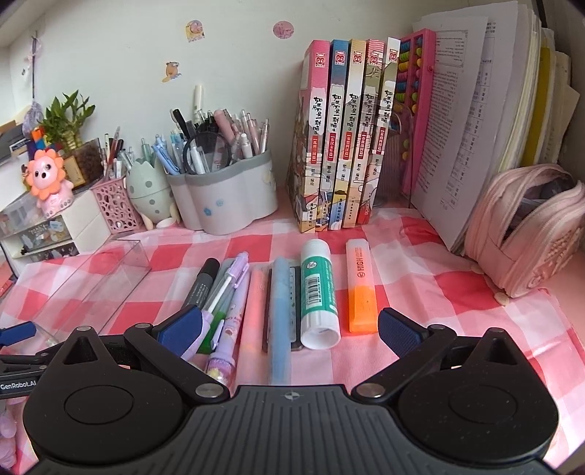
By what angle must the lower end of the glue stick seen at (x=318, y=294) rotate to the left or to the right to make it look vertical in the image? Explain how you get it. Ends: lower (x=320, y=349); upper (x=314, y=239)
Result: Turn it 3° left.
